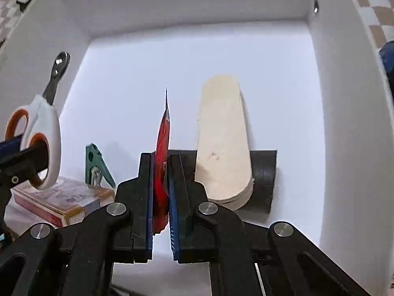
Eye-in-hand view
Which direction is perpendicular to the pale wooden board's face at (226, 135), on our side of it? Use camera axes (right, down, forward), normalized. x=-0.22, y=-0.69, z=-0.69
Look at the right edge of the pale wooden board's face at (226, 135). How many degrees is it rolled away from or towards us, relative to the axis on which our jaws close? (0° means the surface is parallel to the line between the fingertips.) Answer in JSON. {"direction": "towards", "degrees": 18}
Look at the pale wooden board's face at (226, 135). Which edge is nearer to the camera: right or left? Right
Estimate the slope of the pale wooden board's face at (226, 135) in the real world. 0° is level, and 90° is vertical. 26°
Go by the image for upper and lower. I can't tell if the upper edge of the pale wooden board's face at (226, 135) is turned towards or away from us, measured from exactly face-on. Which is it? Away
